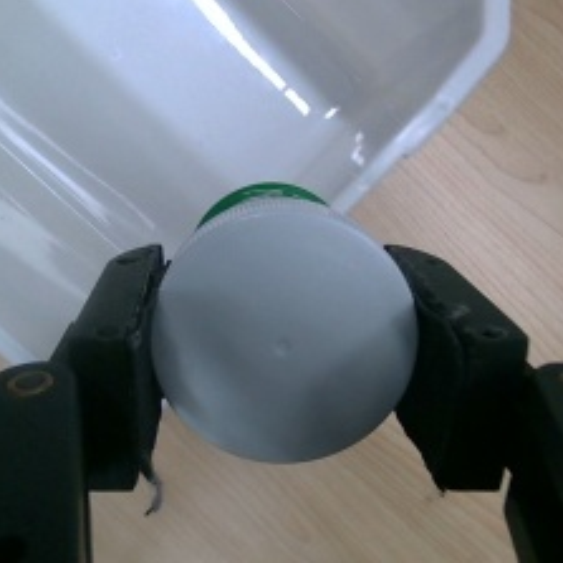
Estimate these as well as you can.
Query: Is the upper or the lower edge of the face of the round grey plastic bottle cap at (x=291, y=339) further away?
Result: Lower.
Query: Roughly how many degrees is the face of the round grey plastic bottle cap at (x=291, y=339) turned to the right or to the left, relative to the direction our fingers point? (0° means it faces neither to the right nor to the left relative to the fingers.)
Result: Left by 2 degrees.
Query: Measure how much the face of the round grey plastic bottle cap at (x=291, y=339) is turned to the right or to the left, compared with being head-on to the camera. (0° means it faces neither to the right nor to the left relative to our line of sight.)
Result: Right by 5 degrees.
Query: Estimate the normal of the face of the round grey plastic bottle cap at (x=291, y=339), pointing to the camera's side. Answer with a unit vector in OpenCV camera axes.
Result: x=0.07, y=0.17, z=-0.98
